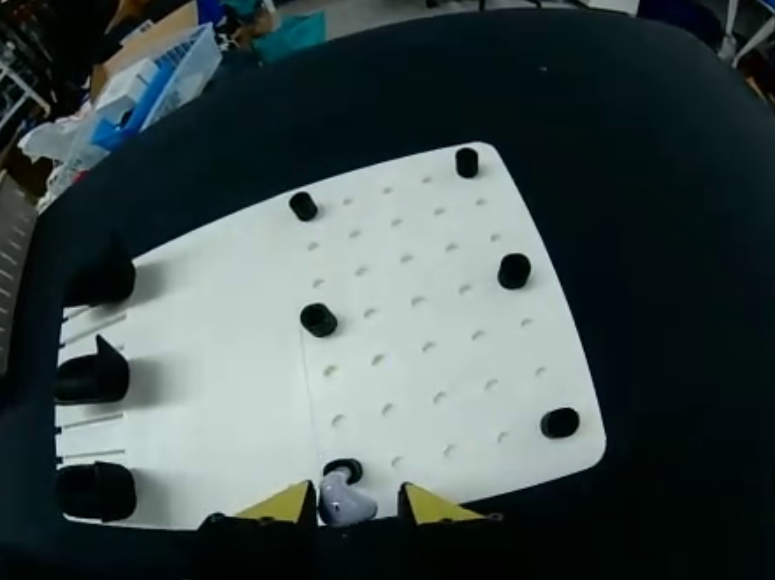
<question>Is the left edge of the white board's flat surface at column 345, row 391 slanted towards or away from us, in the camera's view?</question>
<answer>away</answer>
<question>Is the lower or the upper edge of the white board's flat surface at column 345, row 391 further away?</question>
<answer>upper</answer>
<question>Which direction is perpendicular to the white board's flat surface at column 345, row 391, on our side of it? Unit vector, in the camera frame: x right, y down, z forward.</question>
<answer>x=-0.16, y=-0.39, z=-0.90</answer>
